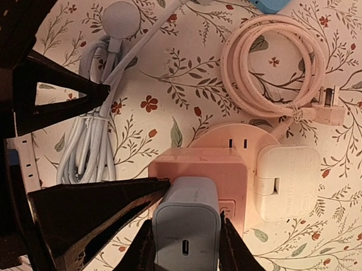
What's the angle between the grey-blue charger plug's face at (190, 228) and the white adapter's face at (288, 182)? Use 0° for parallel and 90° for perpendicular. 2°
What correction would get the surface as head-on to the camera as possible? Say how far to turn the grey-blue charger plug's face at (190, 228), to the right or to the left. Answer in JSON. {"turn": "right", "degrees": 4}
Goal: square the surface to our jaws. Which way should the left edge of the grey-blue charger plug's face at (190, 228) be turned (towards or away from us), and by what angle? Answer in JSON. {"turn": "towards", "degrees": 5}
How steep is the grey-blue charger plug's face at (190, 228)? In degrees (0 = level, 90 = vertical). 1°
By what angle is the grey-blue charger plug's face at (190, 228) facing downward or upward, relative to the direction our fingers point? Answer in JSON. {"direction": "up", "degrees": 25}
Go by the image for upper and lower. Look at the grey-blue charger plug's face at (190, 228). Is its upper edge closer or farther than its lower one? Closer
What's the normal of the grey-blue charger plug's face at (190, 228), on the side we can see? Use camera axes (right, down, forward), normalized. [-0.10, 0.08, -0.99]
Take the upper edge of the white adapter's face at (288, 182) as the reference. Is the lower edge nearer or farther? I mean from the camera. Farther
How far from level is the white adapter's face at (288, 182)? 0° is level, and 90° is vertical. 2°
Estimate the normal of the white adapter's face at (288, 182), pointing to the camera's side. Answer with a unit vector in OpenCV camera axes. [-0.13, 0.08, -0.99]
